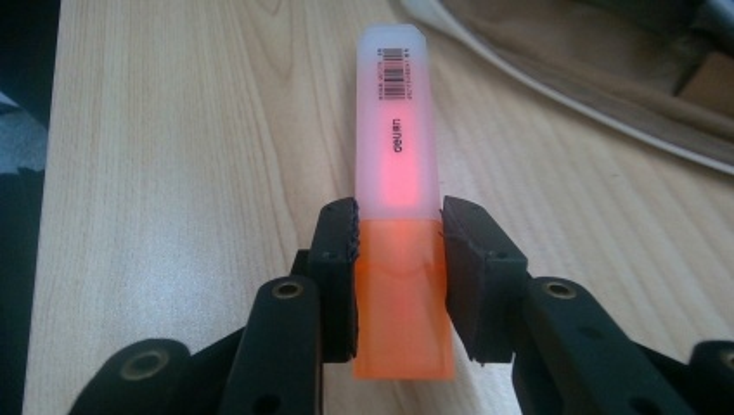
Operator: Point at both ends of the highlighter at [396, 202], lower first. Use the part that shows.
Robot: [400, 377] and [392, 25]
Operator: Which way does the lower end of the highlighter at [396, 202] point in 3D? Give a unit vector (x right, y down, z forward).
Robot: (-0.02, 0.84, -0.54)
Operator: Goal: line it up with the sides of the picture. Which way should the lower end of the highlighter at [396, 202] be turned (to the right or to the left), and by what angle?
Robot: Turn it to the left by 1 degree.
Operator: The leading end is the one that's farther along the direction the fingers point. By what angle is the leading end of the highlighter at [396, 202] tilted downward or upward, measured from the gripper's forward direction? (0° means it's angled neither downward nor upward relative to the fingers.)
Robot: Upward by 39 degrees.
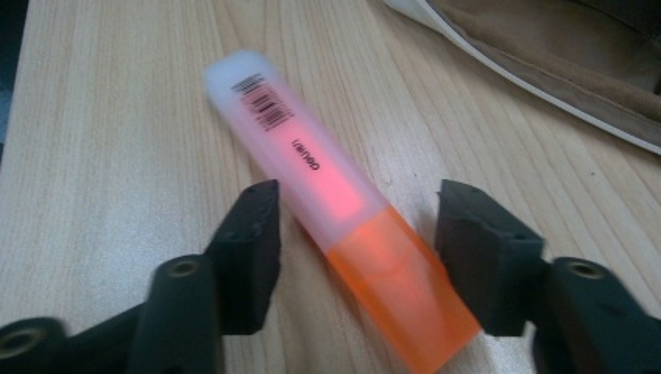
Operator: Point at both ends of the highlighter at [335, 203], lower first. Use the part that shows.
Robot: [454, 357] and [222, 56]
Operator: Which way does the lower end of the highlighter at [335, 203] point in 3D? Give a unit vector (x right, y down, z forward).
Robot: (0.58, 0.75, -0.31)
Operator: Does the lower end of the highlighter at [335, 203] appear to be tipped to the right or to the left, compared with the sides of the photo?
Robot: To the right.
